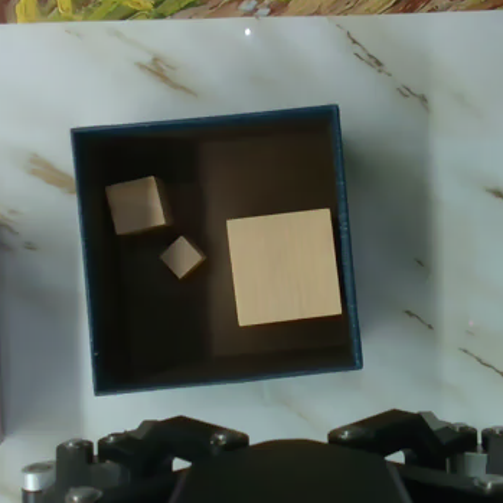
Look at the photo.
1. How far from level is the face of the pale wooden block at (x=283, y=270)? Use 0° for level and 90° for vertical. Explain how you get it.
Normal (right, down, forward): [-0.09, 0.06, -0.99]
Up: [-0.05, 0.02, -1.00]
Result: 3°
